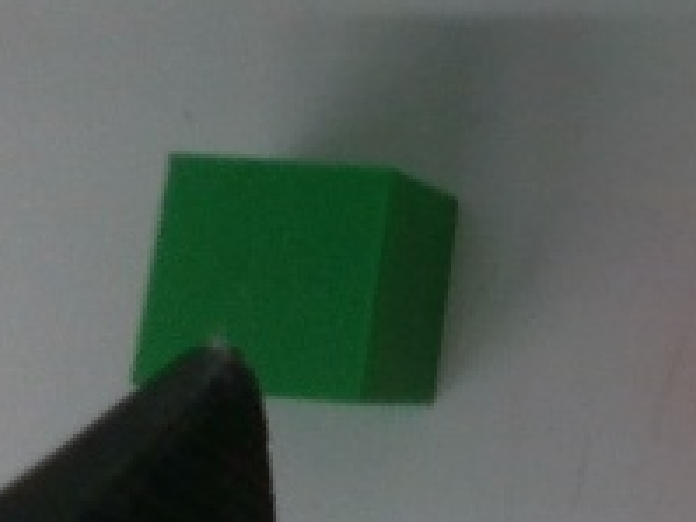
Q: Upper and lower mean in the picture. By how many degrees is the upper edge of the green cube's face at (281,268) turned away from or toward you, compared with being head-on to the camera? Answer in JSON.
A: {"direction": "away", "degrees": 8}
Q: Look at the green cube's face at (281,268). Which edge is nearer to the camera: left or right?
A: right
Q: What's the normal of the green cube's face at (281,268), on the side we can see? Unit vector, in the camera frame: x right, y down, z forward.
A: [-0.32, -0.14, -0.94]
